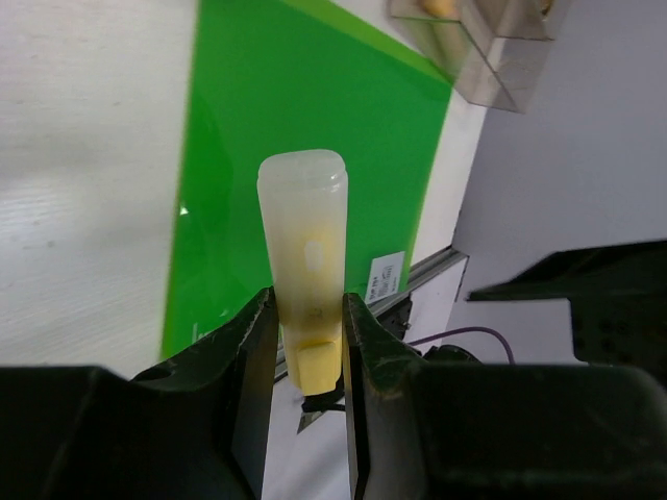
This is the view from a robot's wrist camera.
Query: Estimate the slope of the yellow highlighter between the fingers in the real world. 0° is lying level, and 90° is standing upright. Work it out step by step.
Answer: Ends: upper (300, 150); lower (315, 394)
Axis, lower to upper (right, down, forward): (0.00, -0.75, -0.67)
Up: (0.76, 0.36, -0.54)
Result: 5 deg
